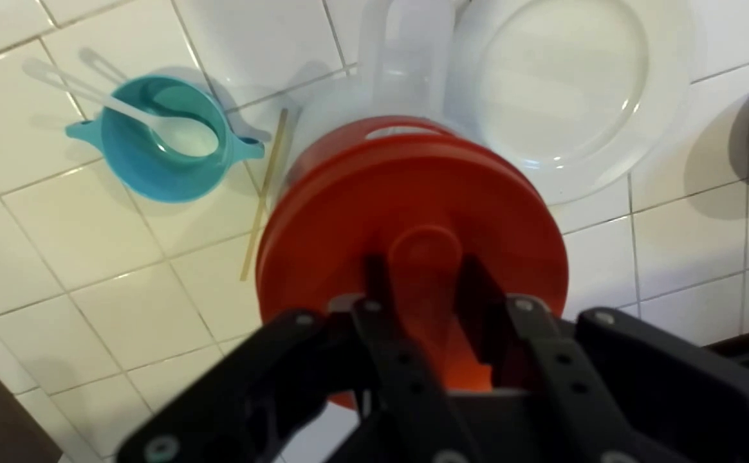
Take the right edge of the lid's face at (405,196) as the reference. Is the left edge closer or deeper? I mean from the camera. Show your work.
Normal (right, down, forward): (0.15, 0.36, -0.92)
Result: closer

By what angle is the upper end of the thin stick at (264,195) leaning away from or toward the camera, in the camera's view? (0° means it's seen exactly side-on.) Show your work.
Ends: upper (286,108); lower (242,281)
Axis, lower to upper (right, down, forward): (0.32, -0.86, -0.39)
Result: 23 deg toward

